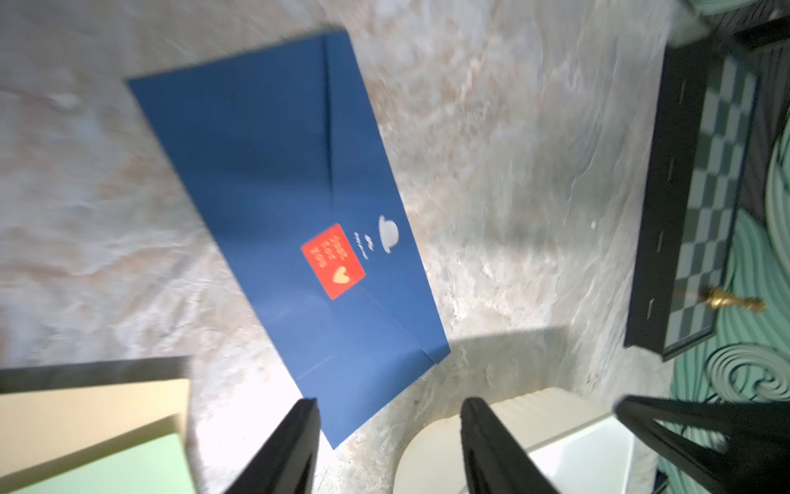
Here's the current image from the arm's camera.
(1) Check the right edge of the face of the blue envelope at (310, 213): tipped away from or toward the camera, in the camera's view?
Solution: away
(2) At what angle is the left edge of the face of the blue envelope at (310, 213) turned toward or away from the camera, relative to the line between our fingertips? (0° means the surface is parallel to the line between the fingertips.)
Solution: 28° toward
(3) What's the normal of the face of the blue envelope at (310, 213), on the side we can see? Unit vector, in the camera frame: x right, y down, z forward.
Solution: x=0.48, y=0.13, z=-0.87
